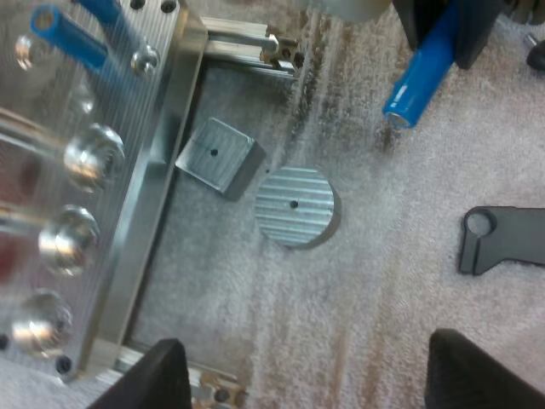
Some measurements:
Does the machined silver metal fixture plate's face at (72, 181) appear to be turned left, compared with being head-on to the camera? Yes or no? yes
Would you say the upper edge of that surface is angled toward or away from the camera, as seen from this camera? away from the camera
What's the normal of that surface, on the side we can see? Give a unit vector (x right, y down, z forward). (-0.25, -0.17, -0.95)
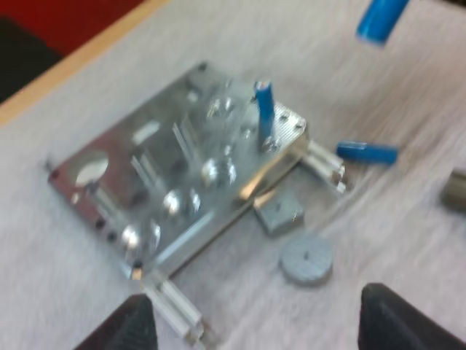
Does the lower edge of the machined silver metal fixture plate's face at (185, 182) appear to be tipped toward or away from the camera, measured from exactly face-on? toward the camera
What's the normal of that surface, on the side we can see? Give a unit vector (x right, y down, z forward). (-0.17, -0.56, -0.81)
